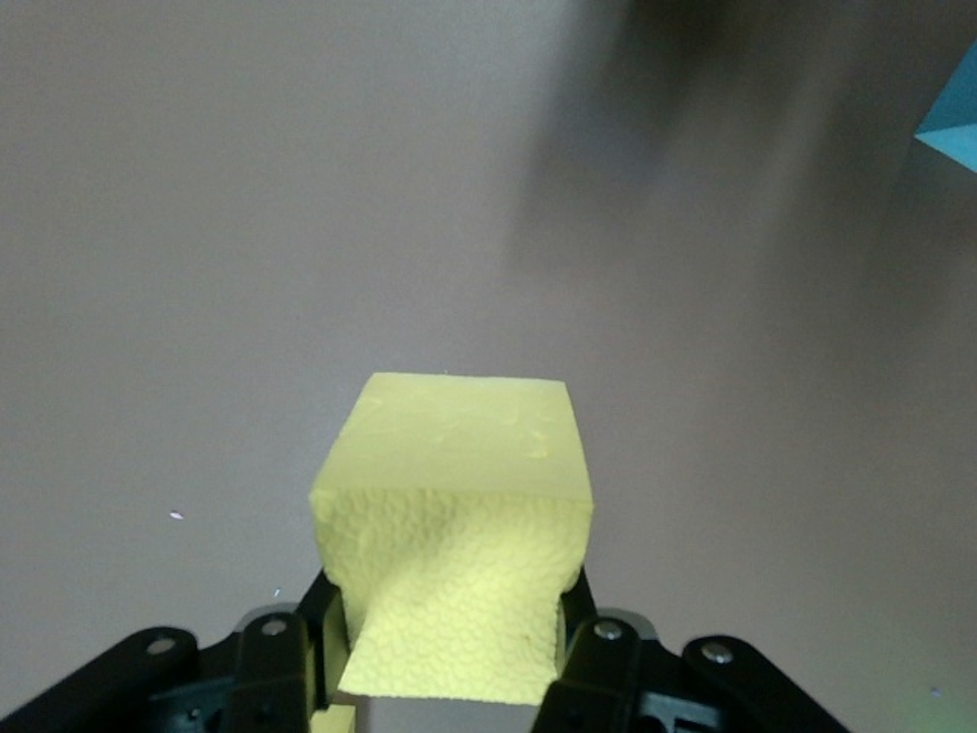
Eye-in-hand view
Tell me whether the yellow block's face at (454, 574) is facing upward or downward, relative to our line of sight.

down

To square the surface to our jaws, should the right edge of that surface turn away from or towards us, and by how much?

turn it away from us by 2 degrees

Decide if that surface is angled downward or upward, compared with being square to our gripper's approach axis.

down

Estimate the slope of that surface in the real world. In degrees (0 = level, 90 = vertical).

4 degrees

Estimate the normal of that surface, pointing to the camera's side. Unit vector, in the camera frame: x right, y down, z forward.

[-0.04, 0.34, -0.94]

